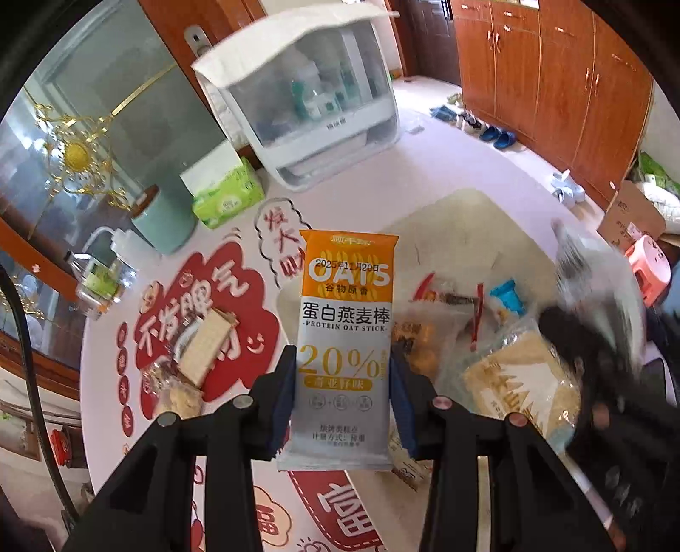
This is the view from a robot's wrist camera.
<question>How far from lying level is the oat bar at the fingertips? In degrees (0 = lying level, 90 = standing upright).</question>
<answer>7°</answer>
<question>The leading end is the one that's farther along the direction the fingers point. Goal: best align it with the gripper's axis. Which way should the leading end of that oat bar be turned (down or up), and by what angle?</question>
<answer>turn it down by 55°</answer>
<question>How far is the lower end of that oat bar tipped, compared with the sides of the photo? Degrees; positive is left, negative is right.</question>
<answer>4</answer>
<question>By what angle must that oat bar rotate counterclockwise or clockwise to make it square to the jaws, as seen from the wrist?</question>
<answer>turn it counterclockwise by 5°</answer>
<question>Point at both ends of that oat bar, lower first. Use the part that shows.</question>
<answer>(333, 477) and (351, 231)</answer>
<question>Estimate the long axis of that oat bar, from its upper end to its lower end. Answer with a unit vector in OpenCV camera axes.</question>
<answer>[-0.07, 0.93, -0.37]</answer>
